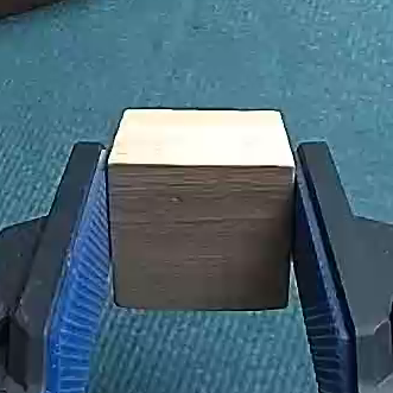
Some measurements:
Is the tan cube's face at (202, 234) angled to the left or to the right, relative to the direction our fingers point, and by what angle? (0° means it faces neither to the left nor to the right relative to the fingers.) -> 2 deg right
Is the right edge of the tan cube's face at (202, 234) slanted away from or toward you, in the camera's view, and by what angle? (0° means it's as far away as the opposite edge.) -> 2 deg away
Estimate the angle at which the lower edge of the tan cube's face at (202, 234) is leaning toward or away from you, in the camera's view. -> 28 deg away
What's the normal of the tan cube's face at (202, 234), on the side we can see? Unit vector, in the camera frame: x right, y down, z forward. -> x=0.03, y=0.43, z=-0.90
